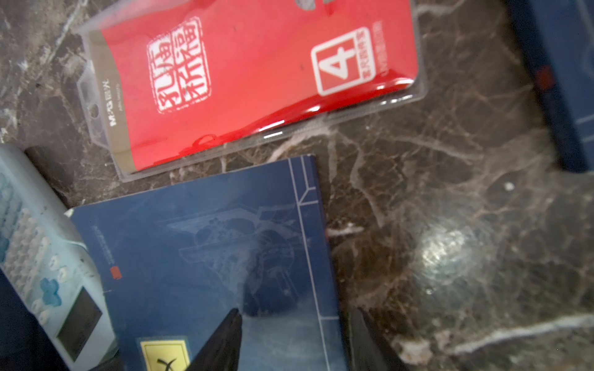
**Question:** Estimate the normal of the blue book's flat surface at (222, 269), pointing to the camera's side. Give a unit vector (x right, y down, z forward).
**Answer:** x=-0.19, y=0.13, z=-0.97

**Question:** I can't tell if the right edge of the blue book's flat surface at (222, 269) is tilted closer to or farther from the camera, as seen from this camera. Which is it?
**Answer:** Closer to the camera

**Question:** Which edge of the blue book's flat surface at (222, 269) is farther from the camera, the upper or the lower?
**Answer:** The lower edge

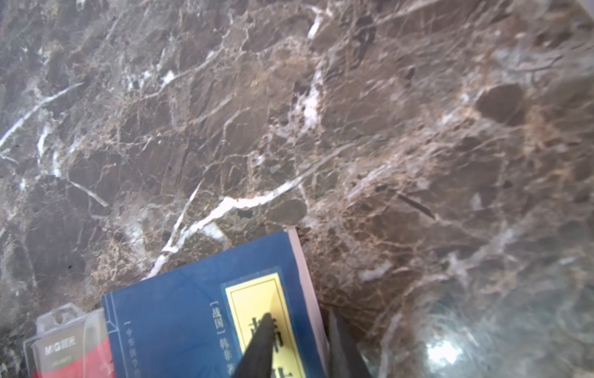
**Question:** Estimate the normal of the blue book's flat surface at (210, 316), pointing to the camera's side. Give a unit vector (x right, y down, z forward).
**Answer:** x=-0.30, y=-0.04, z=-0.95

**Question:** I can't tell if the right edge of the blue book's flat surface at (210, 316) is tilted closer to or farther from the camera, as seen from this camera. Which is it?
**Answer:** Closer to the camera

